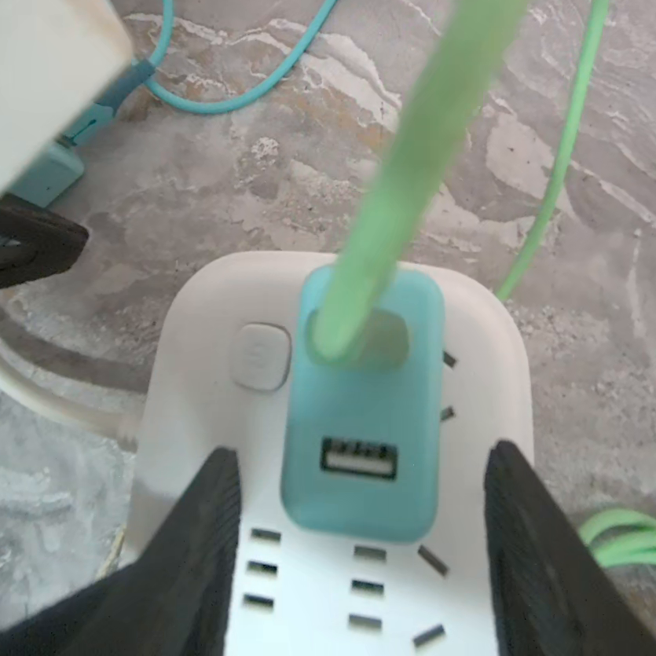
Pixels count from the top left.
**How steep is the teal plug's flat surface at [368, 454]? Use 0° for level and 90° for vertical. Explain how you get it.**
Normal (right, down, forward): (-0.17, 0.05, -0.98)
Up: (-0.13, -0.01, -0.99)
Result: 4 degrees

